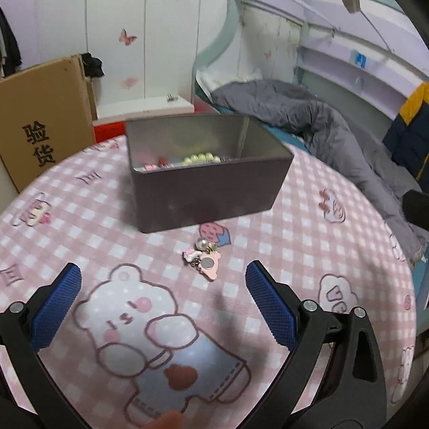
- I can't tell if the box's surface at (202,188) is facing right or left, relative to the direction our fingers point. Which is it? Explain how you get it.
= Normal (right, down, forward): x=0.35, y=0.74, z=-0.57
Fingers: x=-0.24, y=-0.30, z=0.92
Result: right
